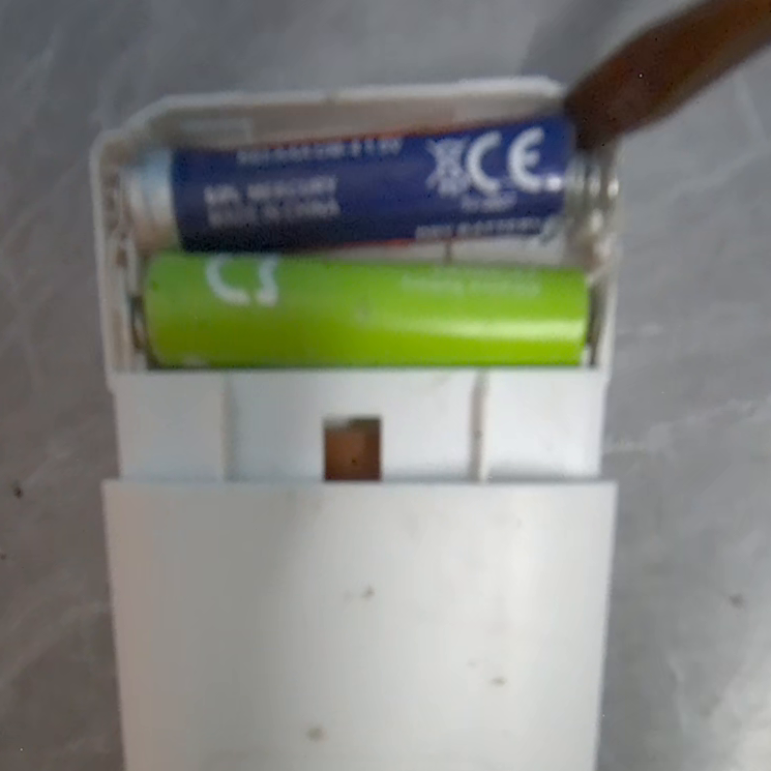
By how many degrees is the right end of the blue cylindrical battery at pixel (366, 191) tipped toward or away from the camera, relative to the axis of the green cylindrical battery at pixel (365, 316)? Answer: 2° toward
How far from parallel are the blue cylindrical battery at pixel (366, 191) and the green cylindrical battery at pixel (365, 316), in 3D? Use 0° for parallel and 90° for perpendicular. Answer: 6°
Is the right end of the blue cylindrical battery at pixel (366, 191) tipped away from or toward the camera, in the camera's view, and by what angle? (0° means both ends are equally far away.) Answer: 4° toward
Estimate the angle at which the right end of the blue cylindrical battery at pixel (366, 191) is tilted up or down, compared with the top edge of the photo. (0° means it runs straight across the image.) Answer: 6° up
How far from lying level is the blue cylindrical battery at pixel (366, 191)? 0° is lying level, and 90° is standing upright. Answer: 10°
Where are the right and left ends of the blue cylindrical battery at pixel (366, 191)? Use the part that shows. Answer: (612, 167) and (127, 215)
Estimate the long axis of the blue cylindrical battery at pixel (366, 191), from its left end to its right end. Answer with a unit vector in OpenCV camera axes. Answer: [1.00, -0.06, -0.06]
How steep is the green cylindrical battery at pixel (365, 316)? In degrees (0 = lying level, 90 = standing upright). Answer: 13°
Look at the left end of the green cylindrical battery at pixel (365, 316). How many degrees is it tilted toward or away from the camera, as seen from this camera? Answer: 2° away
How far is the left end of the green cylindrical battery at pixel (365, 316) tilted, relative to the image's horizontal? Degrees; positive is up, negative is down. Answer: 1
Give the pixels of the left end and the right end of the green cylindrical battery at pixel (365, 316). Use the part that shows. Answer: (142, 312) and (589, 319)
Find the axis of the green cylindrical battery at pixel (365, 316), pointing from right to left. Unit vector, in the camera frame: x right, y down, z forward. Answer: [-1.00, -0.02, 0.00]
